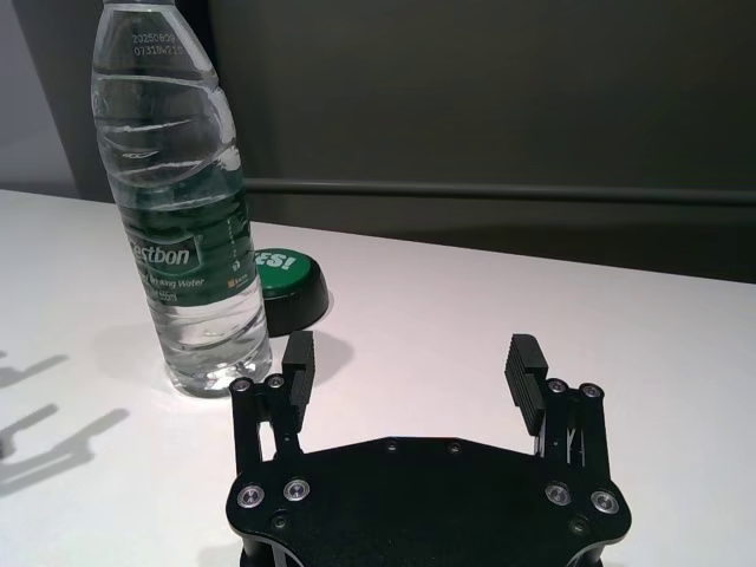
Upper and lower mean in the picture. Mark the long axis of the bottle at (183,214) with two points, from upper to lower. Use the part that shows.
(133,0) and (225,394)
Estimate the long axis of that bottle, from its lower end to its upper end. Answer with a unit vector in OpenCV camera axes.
[-0.01, -0.87, -0.49]
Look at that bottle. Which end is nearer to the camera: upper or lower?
Upper.
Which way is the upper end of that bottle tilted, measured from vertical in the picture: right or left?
Left.
